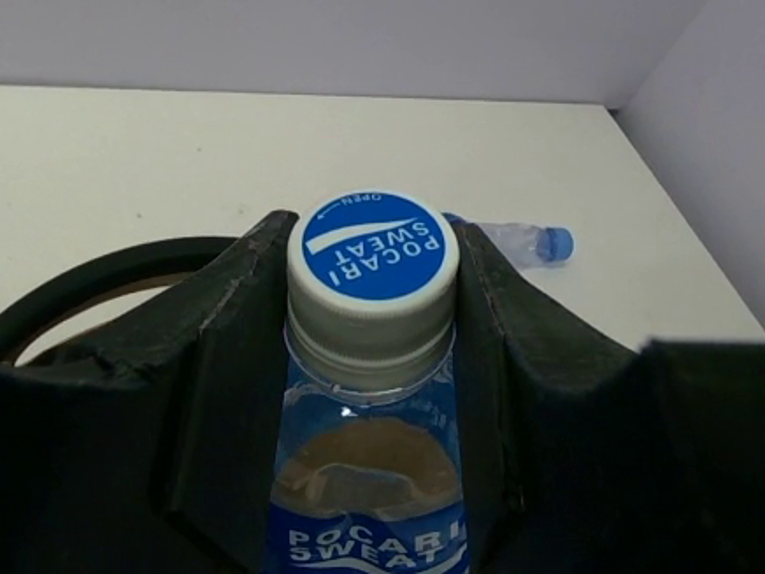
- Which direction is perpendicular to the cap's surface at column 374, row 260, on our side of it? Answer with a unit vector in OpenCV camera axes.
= [0.11, -0.58, -0.80]
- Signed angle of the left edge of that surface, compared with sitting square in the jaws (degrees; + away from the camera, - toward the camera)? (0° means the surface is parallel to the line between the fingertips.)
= -7
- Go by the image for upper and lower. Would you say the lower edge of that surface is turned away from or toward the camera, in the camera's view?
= Toward the camera
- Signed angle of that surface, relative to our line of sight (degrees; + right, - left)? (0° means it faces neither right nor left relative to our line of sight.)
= 8
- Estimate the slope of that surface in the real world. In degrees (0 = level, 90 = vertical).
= 14 degrees
